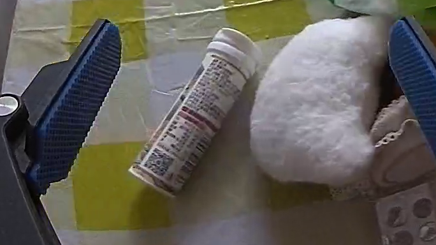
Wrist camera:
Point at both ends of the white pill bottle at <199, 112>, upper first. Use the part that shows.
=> <247, 36> and <149, 186>
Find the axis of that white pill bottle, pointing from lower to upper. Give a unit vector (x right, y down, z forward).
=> (0.50, -0.84, 0.20)
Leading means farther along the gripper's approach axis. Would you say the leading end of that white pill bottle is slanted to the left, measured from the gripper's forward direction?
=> No.
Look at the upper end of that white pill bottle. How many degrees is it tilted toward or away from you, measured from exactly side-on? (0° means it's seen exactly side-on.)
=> Away from me by 12 degrees.
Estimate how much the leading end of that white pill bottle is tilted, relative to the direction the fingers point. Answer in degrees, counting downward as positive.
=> -30
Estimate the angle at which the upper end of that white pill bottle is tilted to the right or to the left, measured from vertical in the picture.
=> To the right by 33 degrees.
